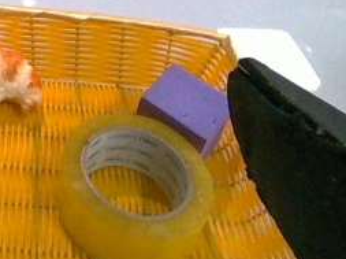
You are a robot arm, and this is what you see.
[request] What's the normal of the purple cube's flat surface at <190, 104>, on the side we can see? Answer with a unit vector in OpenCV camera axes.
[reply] x=0.28, y=-0.62, z=-0.73
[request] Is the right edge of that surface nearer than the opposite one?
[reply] No
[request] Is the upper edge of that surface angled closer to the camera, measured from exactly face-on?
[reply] No
